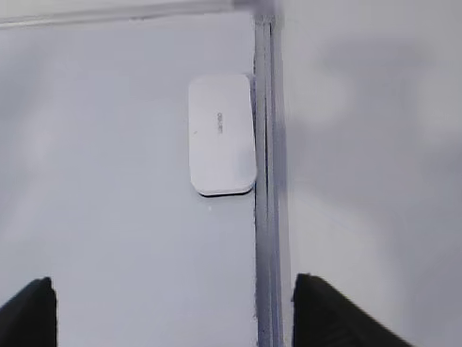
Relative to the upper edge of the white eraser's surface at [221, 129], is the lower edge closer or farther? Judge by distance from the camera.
Closer

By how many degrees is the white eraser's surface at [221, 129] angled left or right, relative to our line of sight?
3° left

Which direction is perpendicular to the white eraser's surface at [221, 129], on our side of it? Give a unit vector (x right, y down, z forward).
x=-0.03, y=-0.48, z=-0.88

